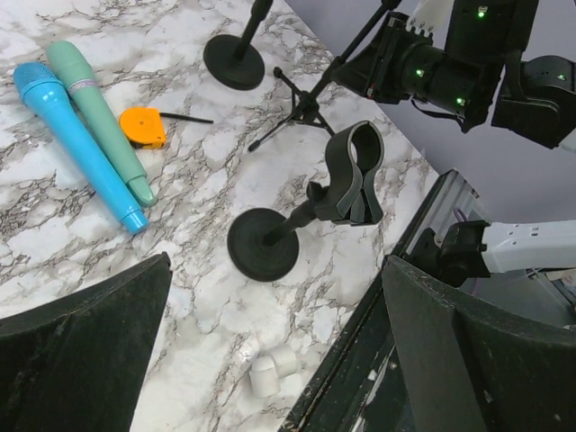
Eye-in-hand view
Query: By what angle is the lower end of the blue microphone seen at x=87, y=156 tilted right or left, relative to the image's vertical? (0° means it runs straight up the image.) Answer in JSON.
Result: {"direction": "right", "degrees": 36}
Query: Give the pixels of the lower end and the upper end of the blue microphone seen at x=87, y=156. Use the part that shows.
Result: x=141, y=230 and x=20, y=65
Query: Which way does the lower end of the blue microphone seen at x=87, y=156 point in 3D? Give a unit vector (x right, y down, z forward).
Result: (0.58, 0.81, 0.04)
